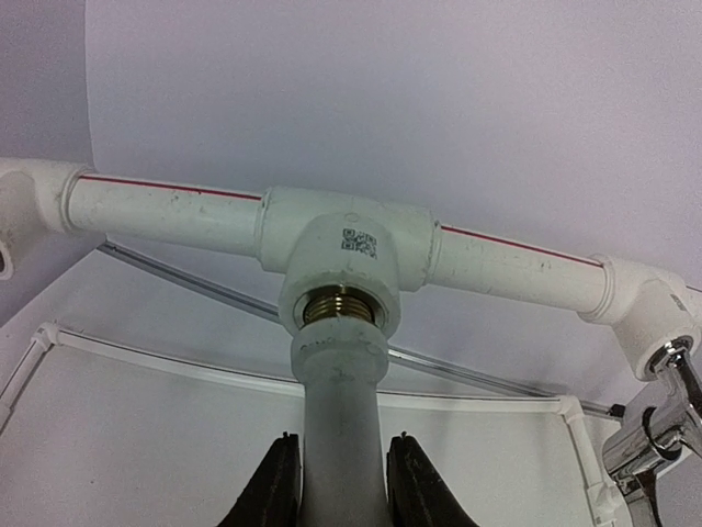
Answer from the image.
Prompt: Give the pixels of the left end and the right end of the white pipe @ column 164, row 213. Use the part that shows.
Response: column 69, row 196 and column 258, row 230

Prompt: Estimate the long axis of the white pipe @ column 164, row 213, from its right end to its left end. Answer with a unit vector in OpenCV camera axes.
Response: x=-0.98, y=-0.19, z=-0.06

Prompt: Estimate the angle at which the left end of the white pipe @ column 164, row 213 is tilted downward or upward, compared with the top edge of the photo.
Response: upward by 10°

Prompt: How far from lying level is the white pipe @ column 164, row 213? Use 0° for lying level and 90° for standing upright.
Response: 1°

